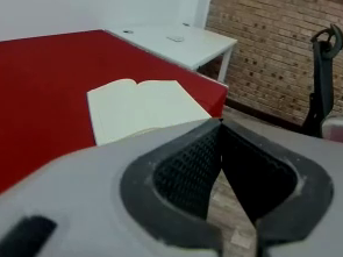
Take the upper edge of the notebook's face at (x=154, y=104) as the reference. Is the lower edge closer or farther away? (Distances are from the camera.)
Closer

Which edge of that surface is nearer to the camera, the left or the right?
The left edge

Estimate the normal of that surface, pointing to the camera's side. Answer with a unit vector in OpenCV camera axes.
x=0.18, y=-0.75, z=-0.64

